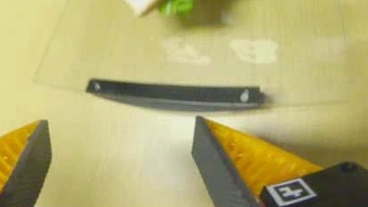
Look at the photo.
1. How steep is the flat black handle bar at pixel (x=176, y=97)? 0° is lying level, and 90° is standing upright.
0°
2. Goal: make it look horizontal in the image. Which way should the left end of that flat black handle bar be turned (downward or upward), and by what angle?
turn it 4° down
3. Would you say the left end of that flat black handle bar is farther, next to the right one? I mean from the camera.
yes
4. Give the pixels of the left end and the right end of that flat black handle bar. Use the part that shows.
(x=86, y=88) and (x=266, y=100)
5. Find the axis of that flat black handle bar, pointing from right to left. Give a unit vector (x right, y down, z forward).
(-0.93, -0.09, 0.35)
